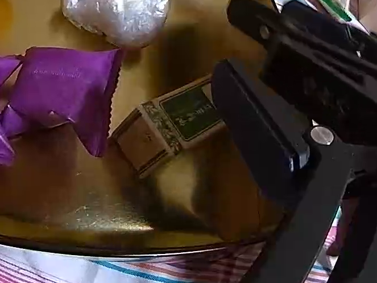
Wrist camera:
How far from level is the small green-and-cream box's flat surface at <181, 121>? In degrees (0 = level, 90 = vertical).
3°
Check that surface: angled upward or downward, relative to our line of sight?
Upward
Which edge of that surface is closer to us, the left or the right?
The left edge
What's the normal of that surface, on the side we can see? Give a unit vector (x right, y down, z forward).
x=0.50, y=-0.38, z=-0.78
